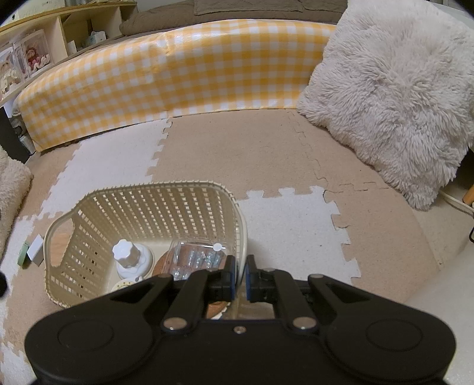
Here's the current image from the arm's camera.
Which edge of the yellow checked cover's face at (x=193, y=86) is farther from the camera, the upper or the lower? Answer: The lower edge
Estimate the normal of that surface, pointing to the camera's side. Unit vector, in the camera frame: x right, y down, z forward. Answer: (0.06, 0.83, -0.55)
